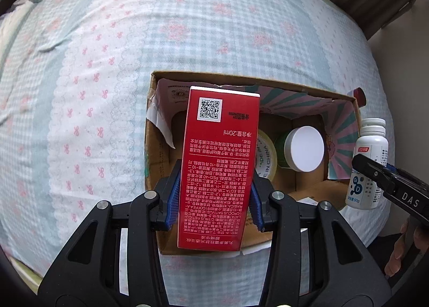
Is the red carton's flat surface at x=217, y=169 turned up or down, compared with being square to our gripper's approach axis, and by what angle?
Up by 19 deg
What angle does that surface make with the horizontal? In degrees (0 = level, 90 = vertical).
11 deg
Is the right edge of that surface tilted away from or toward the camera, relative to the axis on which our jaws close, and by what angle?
Away by 2 deg
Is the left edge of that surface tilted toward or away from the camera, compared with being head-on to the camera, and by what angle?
Toward by 4 deg
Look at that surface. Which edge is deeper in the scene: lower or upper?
Lower
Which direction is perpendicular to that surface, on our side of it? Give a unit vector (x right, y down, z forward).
[0.05, 0.12, -0.99]
